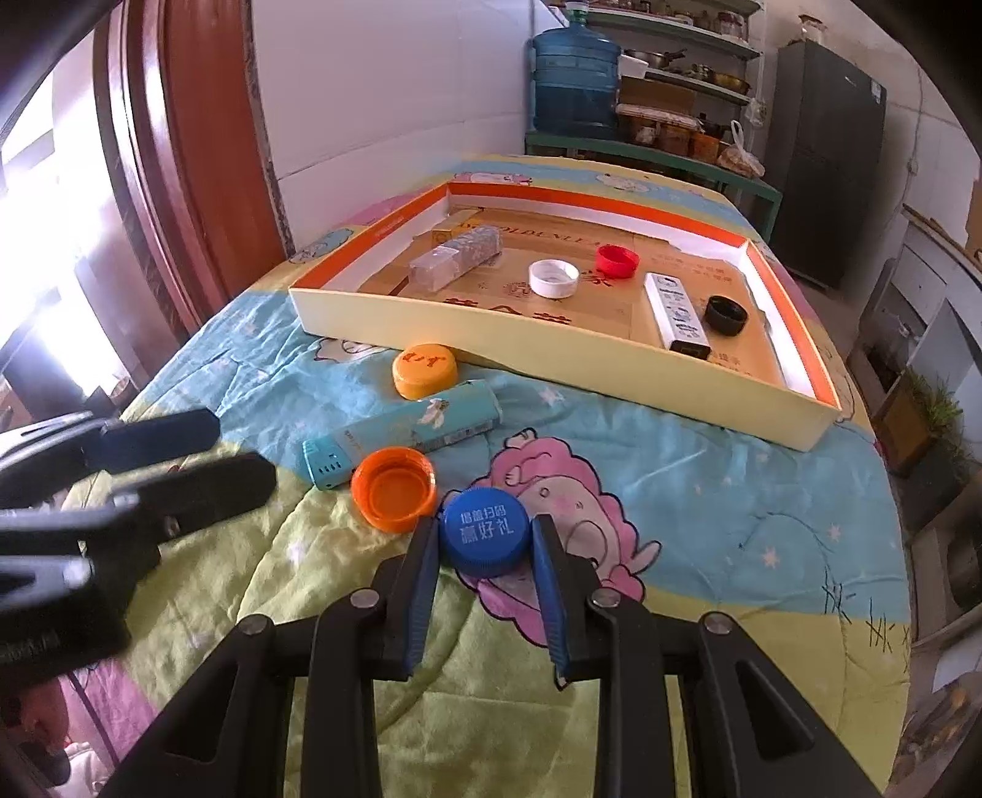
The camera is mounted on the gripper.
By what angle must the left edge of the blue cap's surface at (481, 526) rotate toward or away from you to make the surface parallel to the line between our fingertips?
0 deg.
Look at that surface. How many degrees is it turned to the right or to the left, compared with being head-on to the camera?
Left by 1 deg.
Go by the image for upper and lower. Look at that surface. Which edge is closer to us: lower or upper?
Lower.
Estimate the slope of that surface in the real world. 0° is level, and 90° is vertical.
1 deg.
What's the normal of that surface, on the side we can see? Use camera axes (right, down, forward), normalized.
[0.01, -0.68, -0.73]
